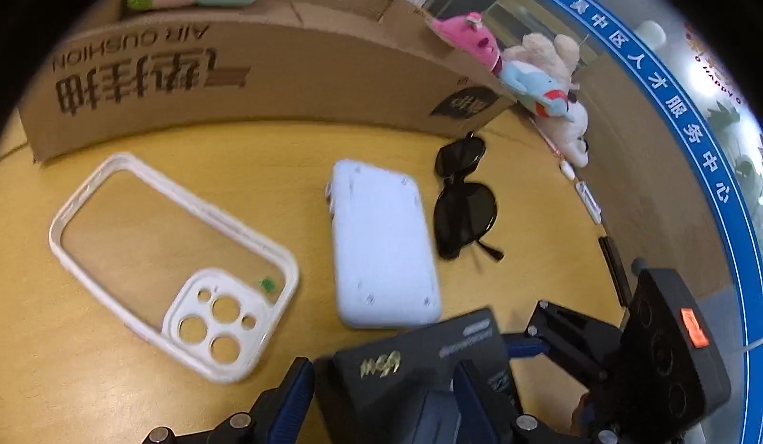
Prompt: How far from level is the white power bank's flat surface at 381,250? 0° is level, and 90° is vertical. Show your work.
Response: Normal (right, down, forward): [0.41, -0.49, -0.77]
Up: [0.49, -0.50, -0.71]
Result: 5°.

